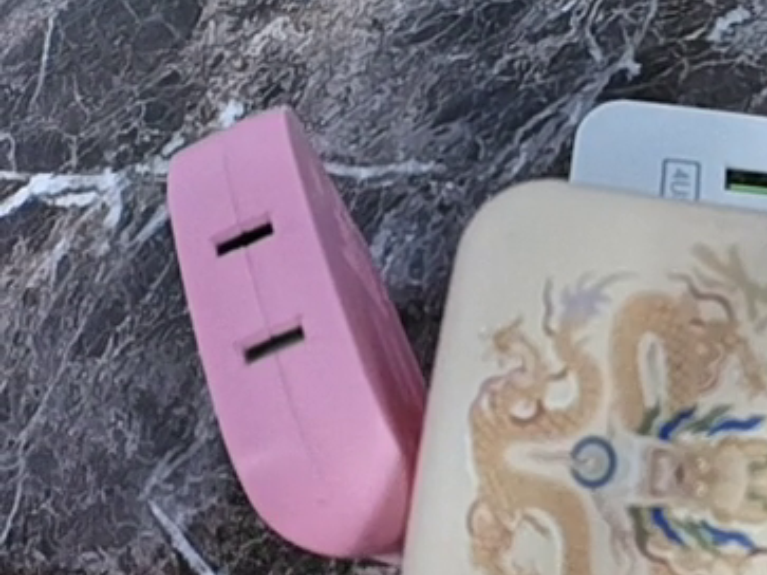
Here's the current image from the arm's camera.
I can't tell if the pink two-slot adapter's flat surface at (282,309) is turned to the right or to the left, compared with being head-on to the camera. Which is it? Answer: left
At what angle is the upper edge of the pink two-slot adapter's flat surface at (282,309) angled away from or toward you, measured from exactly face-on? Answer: away by 21 degrees
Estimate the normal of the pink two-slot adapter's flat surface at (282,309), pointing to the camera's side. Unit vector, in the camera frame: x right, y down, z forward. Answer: (-0.13, -0.38, -0.92)
